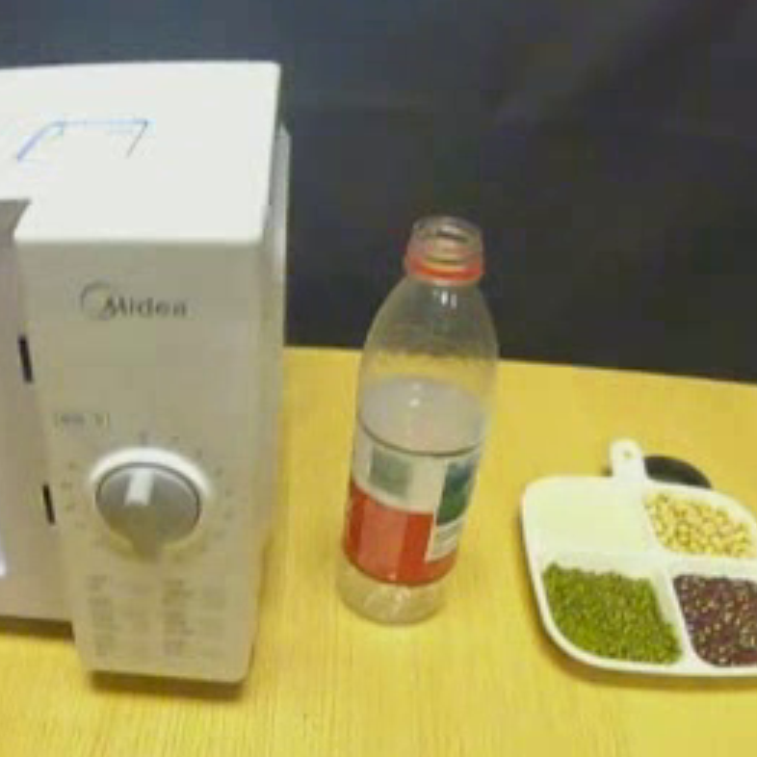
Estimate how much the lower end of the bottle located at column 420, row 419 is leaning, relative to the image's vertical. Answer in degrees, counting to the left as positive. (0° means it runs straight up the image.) 11
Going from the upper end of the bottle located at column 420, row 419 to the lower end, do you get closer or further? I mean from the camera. further
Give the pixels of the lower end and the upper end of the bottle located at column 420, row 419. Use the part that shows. column 376, row 620 and column 452, row 217
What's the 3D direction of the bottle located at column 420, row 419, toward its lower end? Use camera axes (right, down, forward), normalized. (-0.13, 0.92, 0.37)
